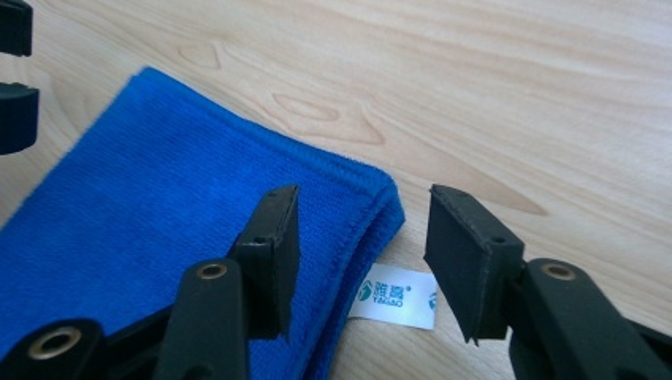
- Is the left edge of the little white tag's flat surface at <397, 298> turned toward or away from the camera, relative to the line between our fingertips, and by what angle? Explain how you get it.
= Normal (right, down, forward): [-0.11, -0.40, -0.91]
Line between the fingertips: [1.00, 0.01, 0.01]
Result: Away by 7 degrees.
